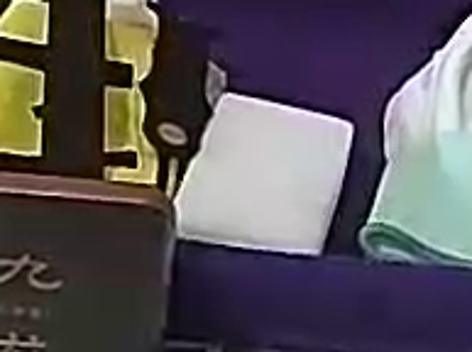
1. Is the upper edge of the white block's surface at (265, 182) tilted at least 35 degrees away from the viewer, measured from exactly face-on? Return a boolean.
true
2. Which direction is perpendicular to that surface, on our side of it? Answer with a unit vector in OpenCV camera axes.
[0.13, -0.79, -0.60]
